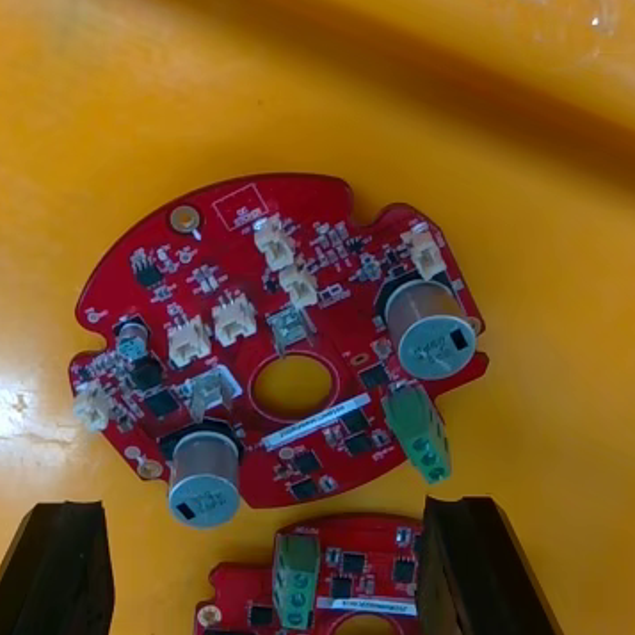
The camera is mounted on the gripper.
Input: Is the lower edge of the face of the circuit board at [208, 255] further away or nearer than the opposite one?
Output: Further away.
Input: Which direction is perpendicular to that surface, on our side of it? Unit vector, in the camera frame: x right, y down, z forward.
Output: x=0.12, y=0.56, z=-0.82
